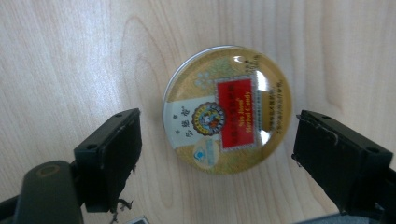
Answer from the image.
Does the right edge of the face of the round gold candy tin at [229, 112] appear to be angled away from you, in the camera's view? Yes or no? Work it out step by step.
Normal (right, down, forward): x=0.14, y=0.27, z=-0.95
Result: yes
